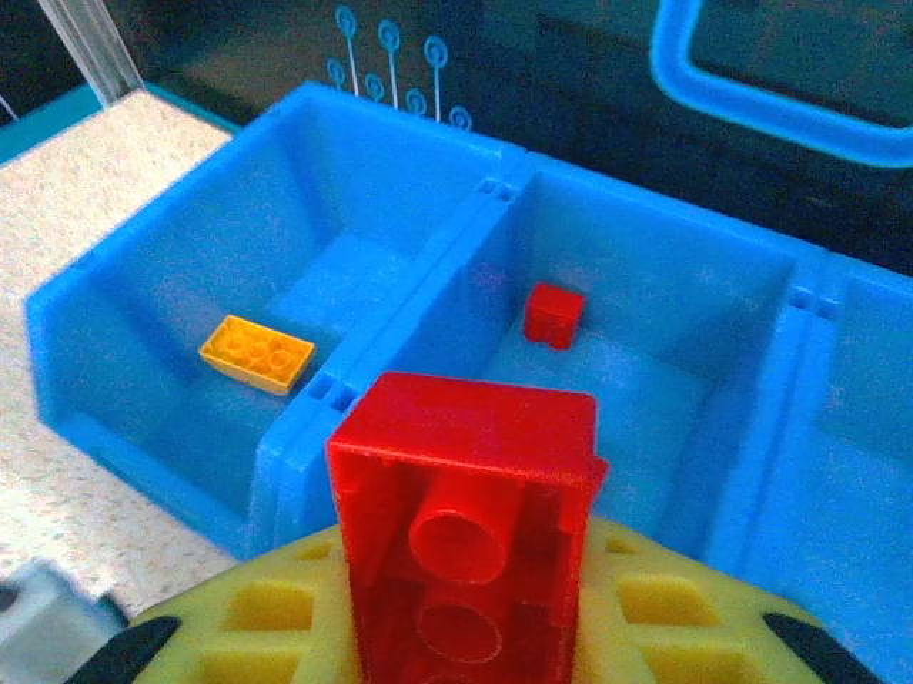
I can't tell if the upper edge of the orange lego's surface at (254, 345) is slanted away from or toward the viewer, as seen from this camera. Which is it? away
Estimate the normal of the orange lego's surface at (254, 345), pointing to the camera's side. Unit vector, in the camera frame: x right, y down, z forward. (-0.06, -0.46, -0.88)
